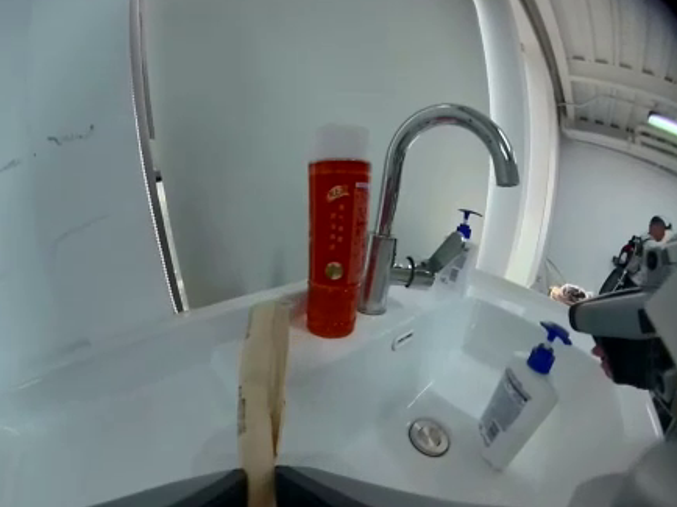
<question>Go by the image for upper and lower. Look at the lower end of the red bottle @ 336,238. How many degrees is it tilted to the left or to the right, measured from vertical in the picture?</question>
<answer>3 degrees left.</answer>
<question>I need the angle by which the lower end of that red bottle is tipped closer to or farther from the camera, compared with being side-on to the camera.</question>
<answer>11 degrees farther.</answer>
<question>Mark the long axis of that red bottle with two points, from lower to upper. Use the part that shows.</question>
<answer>327,339 and 339,126</answer>
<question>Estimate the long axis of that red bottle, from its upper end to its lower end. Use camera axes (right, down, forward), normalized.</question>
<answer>x=-0.07, y=0.97, z=0.22</answer>
